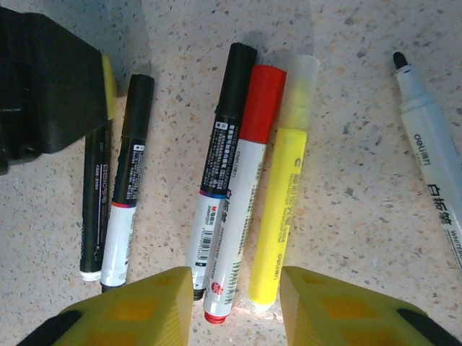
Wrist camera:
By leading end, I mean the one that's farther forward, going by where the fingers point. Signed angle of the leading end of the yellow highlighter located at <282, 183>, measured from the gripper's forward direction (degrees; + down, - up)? -70
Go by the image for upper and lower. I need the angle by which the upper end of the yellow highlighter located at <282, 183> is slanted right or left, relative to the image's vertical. Right by 10 degrees.
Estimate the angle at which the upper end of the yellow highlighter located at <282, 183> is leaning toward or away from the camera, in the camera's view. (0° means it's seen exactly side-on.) Toward the camera by 8 degrees.
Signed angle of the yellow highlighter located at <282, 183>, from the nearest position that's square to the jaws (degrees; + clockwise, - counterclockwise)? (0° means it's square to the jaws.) 10
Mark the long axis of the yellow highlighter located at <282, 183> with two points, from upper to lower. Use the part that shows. <305, 55> and <259, 310>
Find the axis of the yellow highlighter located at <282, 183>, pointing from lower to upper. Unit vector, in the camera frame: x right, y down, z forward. x=0.15, y=-0.98, z=-0.11
